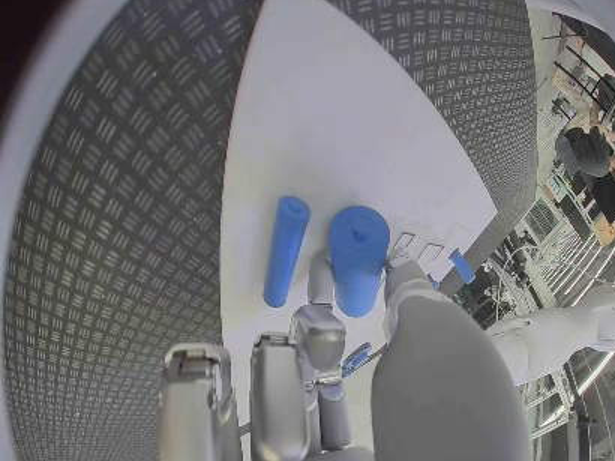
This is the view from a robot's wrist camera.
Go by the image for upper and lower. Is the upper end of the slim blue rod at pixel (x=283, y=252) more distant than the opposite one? No.
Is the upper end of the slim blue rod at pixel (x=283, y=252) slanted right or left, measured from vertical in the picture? Right.
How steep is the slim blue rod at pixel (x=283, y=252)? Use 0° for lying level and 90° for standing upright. 3°.
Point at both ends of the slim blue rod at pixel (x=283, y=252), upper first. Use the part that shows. (x=296, y=197) and (x=273, y=307)
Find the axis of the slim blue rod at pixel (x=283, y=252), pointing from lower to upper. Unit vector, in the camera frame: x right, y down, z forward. (0.28, -0.83, -0.48)
